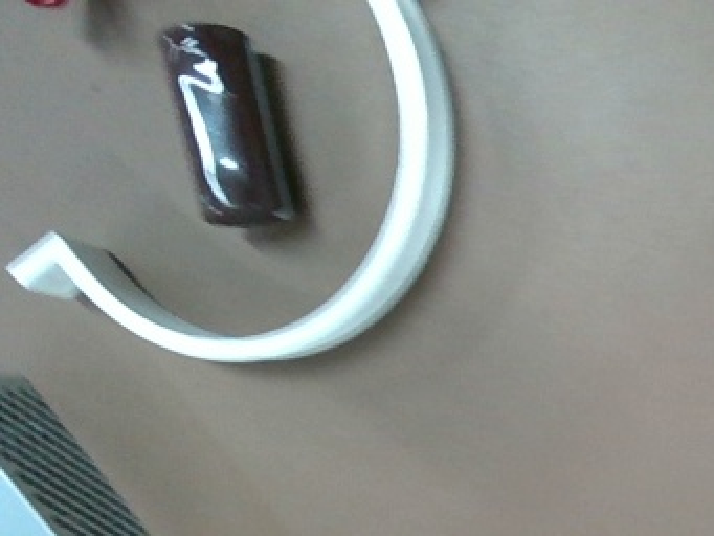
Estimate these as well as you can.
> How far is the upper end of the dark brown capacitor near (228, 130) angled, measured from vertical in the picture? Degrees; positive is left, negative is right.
12
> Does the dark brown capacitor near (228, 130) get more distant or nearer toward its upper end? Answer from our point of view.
More distant.
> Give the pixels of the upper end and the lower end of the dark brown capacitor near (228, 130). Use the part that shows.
(205, 24) and (247, 225)
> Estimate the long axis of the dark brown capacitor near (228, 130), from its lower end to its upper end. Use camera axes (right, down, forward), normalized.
x=-0.13, y=-0.98, z=0.12
